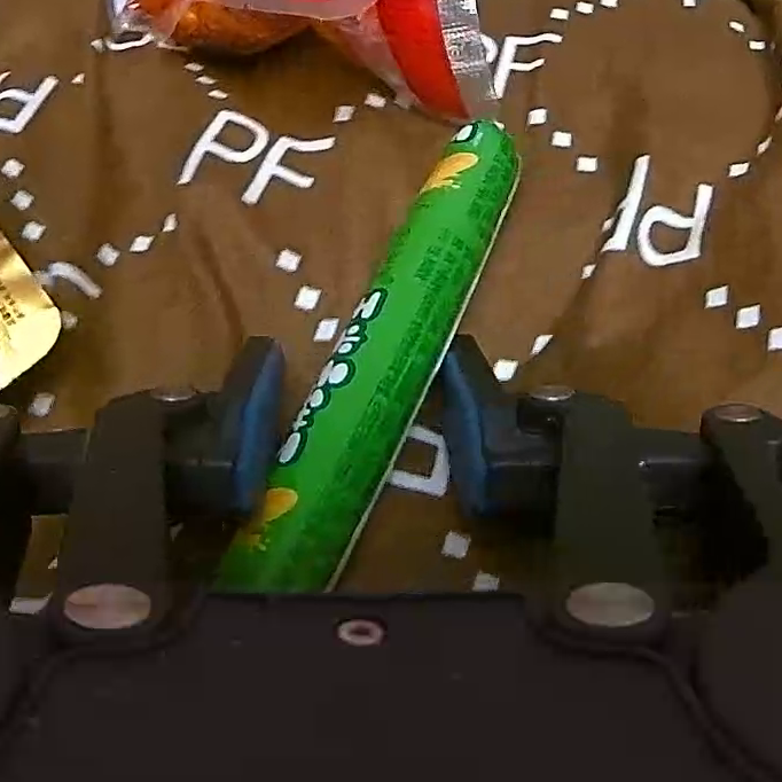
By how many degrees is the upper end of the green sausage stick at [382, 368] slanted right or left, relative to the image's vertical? right by 25°
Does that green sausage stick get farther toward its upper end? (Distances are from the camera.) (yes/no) yes
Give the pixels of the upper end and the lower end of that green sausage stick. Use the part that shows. [495, 121] and [263, 610]
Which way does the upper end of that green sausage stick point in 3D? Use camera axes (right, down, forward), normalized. x=0.33, y=-0.74, z=0.58
